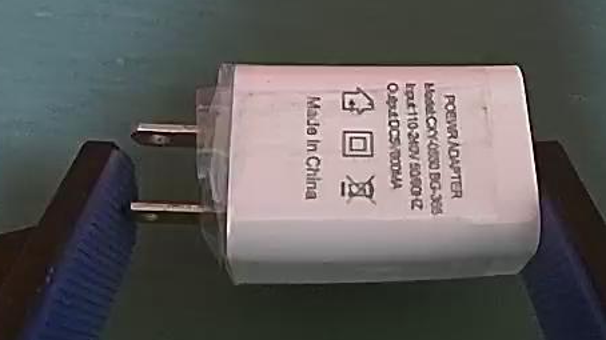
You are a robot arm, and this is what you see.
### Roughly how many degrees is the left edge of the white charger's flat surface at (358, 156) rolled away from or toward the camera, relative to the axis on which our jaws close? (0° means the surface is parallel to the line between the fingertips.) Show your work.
Normal (right, down, forward): x=0.03, y=-0.34, z=-0.94
Line between the fingertips: x=1.00, y=0.01, z=-0.02
Result: toward the camera by 2°

